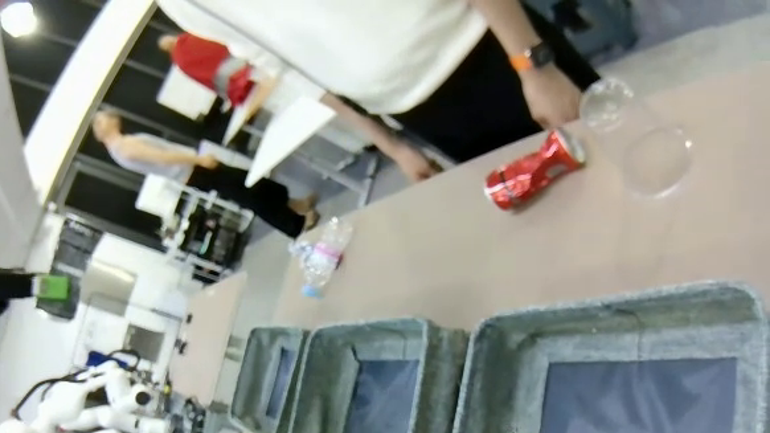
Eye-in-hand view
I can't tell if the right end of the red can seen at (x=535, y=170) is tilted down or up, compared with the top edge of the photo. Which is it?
up
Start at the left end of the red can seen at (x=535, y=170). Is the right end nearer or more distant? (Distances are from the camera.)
nearer
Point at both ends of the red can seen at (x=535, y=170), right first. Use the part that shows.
(x=579, y=142) and (x=490, y=199)
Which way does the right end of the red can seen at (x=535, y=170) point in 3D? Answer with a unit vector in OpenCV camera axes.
(0.65, -0.50, -0.58)
